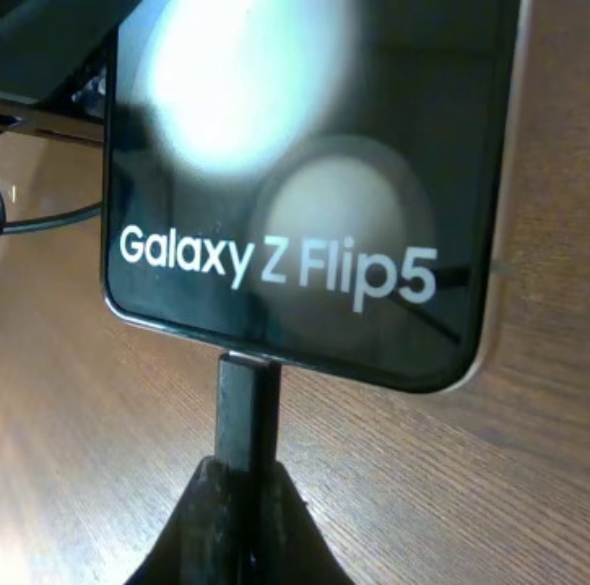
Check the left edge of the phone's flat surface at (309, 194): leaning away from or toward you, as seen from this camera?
away from me
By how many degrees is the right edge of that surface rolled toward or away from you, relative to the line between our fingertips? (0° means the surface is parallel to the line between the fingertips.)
toward me by 34 deg
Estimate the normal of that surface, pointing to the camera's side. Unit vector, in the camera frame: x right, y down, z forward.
(-0.49, 0.07, -0.87)
